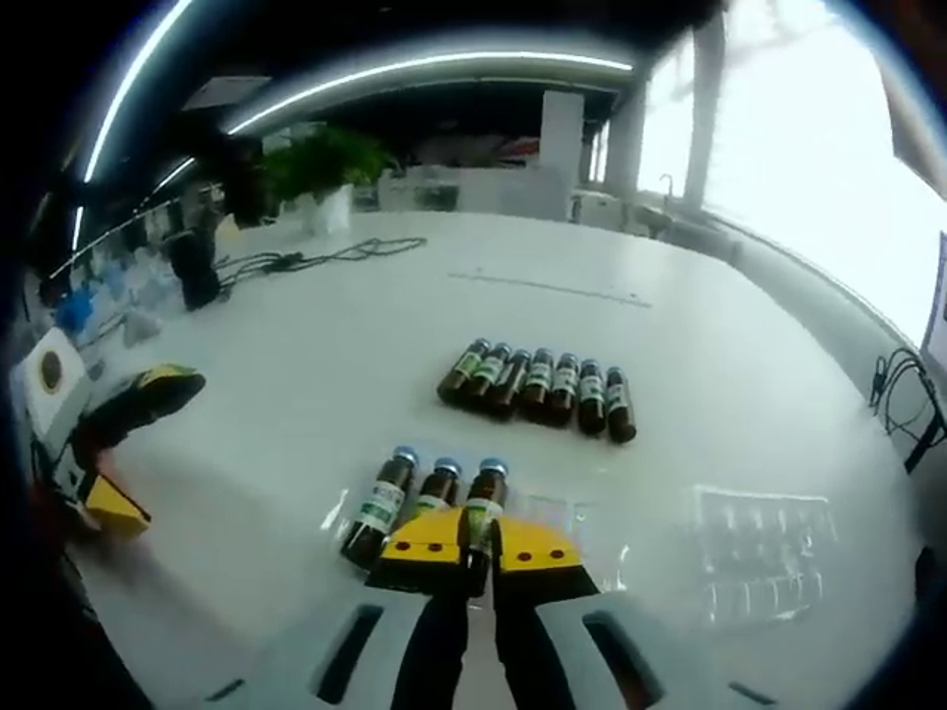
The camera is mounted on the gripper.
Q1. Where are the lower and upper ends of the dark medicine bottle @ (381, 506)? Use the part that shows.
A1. (355, 564) and (409, 447)

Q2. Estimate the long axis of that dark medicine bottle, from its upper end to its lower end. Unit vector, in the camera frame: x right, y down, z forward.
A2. [-0.23, 0.54, -0.81]

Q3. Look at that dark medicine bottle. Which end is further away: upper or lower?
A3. Upper

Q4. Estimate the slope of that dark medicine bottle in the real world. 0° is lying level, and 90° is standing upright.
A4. 0 degrees

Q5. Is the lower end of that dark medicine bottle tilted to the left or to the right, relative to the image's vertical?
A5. Left

